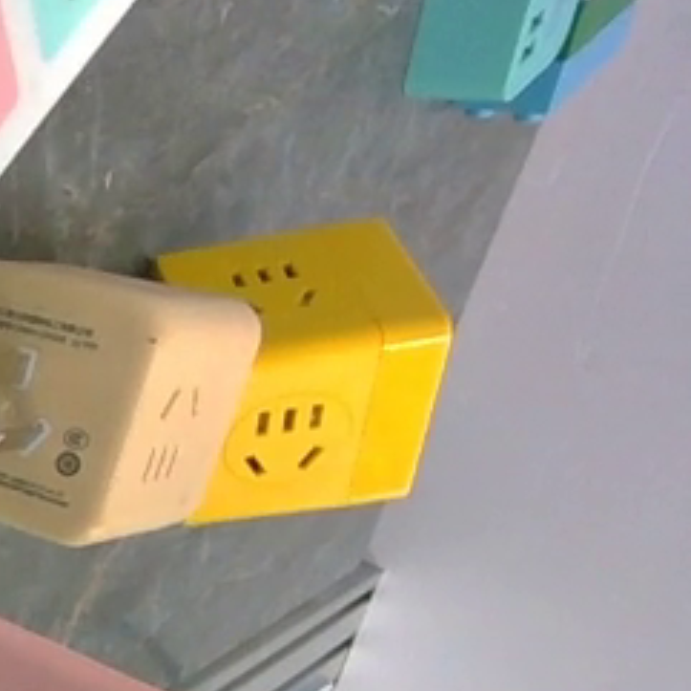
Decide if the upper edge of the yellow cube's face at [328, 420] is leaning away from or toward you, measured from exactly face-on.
Toward.
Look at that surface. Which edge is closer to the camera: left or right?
Left.
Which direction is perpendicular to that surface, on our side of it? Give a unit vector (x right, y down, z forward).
x=0.27, y=0.56, z=-0.79
